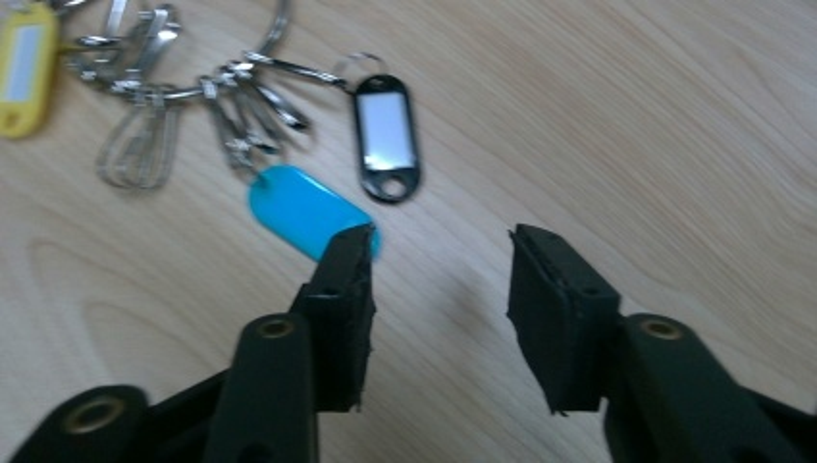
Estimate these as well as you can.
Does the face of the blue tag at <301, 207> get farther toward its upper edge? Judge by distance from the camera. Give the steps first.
Normal (right, down, forward): [0.03, -0.24, -0.97]
Result: yes
